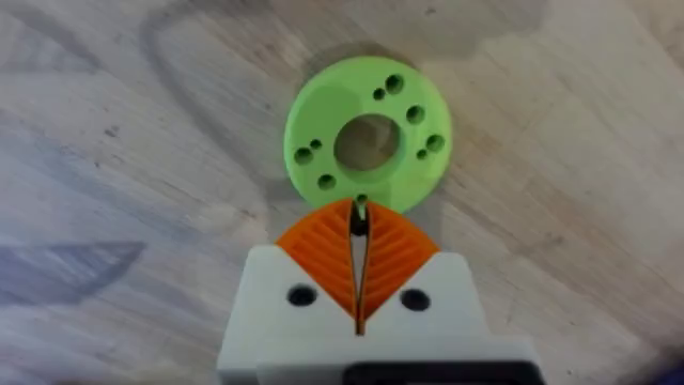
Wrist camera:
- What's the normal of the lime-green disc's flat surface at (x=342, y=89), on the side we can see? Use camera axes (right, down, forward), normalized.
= [0.11, 0.46, -0.88]
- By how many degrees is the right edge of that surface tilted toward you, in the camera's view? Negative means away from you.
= -6
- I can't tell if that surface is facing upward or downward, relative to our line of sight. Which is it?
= downward
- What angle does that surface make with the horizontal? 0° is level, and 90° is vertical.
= 1°
